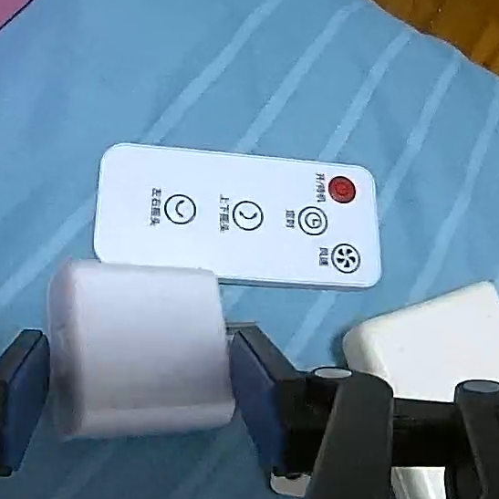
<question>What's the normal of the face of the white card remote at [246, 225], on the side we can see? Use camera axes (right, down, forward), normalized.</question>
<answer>[0.26, -0.40, -0.88]</answer>
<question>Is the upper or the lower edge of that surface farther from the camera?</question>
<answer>The upper edge.</answer>
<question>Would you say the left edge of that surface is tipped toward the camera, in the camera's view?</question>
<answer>Yep.</answer>
